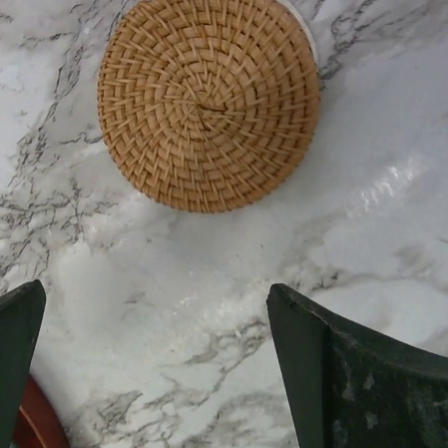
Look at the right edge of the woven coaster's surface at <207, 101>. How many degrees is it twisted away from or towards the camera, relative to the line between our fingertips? 14° towards
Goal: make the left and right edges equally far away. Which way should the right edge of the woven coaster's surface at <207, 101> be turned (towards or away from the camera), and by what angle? turn it 9° away from the camera
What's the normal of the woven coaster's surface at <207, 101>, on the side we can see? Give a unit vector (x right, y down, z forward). [-0.12, 0.29, -0.95]
